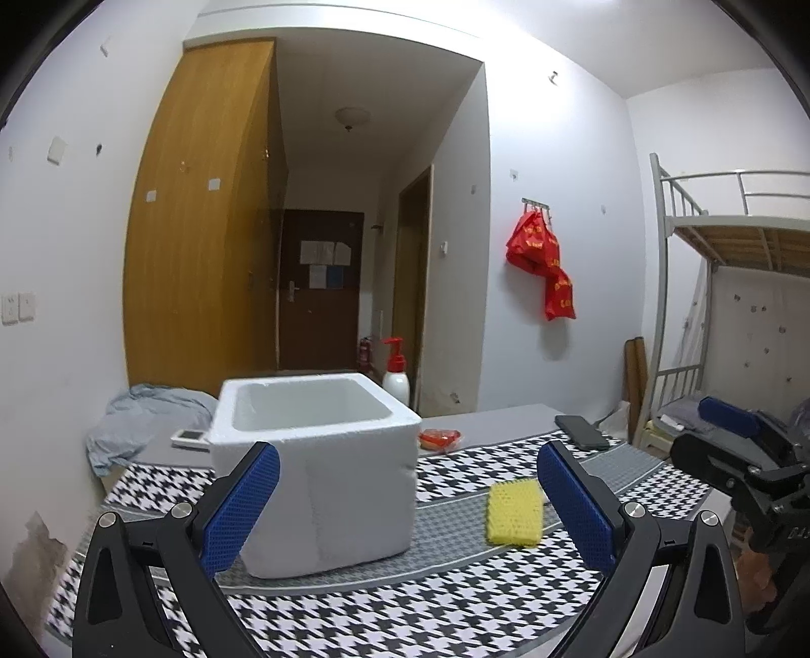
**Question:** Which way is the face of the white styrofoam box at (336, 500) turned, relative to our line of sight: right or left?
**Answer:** right

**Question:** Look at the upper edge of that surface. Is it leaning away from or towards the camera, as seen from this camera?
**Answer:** towards the camera

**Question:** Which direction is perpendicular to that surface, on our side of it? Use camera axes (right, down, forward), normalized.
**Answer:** (0.45, 0.12, -0.88)

